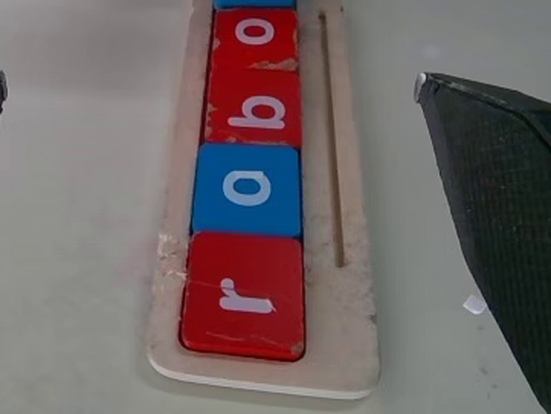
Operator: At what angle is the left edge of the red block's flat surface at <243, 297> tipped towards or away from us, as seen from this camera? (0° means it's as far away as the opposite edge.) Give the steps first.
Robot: Normal (right, down, forward): [0.07, -0.46, -0.89]
Result: 2° towards us
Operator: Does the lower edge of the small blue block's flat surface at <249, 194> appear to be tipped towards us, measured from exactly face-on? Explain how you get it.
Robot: Normal (right, down, forward): [0.06, -0.48, -0.88]
Result: Yes
